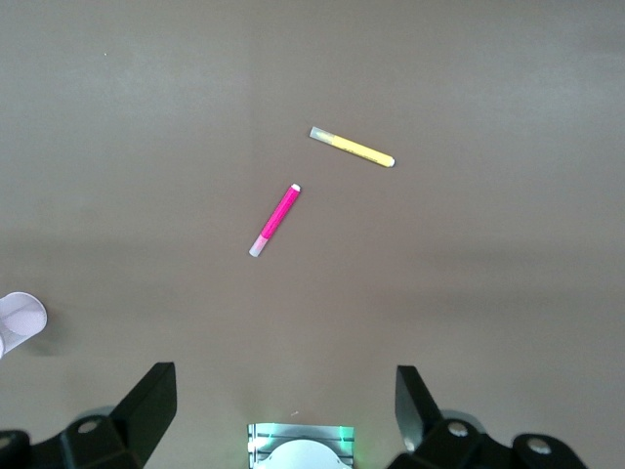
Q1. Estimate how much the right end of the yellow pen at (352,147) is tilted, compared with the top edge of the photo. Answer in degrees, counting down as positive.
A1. 22

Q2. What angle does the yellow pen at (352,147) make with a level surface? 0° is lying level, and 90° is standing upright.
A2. 1 deg

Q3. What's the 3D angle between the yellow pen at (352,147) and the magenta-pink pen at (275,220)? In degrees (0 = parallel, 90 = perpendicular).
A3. 78 deg

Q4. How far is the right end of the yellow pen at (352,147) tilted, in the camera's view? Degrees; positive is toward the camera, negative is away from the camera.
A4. -2

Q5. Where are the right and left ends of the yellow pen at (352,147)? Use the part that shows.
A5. (394,164) and (311,131)

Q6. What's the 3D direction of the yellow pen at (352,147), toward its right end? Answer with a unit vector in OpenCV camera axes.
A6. x=0.93, y=0.36, z=0.02

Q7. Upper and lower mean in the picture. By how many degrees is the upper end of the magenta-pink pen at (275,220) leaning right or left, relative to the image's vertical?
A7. 33 deg right

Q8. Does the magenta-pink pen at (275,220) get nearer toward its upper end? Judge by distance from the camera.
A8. Yes

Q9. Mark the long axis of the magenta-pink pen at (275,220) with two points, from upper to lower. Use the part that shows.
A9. (297,184) and (252,255)

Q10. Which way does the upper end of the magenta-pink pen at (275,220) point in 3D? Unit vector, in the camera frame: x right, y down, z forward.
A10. x=0.55, y=-0.80, z=-0.24

